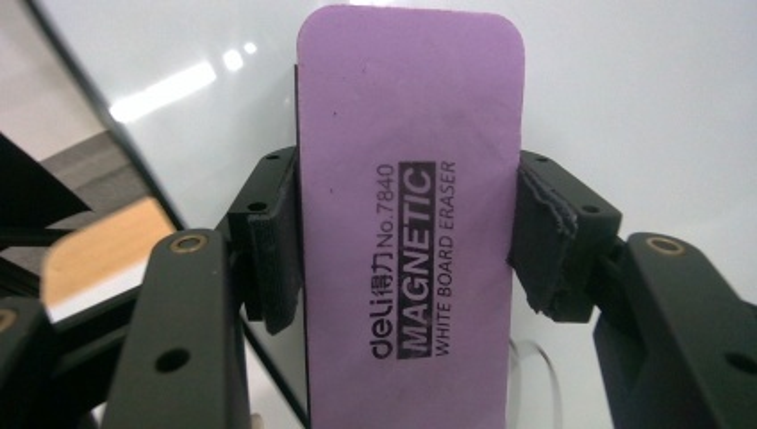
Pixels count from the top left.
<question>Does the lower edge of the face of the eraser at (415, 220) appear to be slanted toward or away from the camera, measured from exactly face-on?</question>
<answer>Away from the camera.</answer>
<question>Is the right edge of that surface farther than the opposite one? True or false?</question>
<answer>True.</answer>
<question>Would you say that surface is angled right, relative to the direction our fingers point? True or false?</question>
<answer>True.</answer>
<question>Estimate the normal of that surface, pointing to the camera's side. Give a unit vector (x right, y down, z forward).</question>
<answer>(0.14, 0.15, -0.98)</answer>
